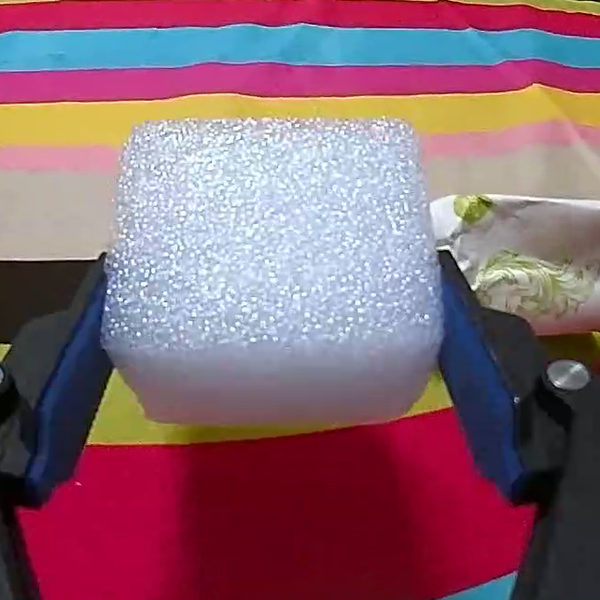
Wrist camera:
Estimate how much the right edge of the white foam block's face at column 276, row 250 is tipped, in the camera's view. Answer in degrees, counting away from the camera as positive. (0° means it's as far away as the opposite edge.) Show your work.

Normal (right, down, forward): x=0.06, y=-0.41, z=-0.91
Result: 2

